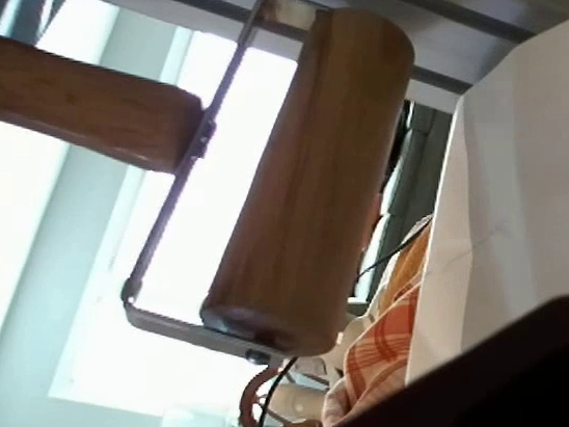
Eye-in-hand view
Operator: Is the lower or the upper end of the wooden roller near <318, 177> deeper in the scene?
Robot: Upper.
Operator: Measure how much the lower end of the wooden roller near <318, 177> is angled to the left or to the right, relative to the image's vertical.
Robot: Left by 18°.
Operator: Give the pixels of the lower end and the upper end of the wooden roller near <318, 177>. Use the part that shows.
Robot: <263, 347> and <371, 13>
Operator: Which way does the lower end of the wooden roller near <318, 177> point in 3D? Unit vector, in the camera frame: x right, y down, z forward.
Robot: (-0.27, 0.88, -0.40)
